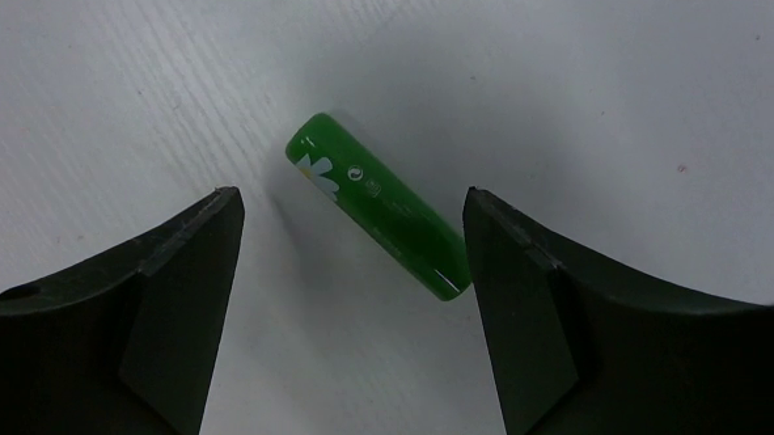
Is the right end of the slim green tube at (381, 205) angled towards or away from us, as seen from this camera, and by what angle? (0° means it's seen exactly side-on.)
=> Away by 14 degrees.
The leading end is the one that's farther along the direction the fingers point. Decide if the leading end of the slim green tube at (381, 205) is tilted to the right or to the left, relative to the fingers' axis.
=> Left.
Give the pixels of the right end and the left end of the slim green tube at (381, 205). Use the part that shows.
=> (466, 287) and (301, 127)
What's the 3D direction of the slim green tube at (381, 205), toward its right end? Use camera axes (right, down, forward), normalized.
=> [0.70, 0.67, 0.26]
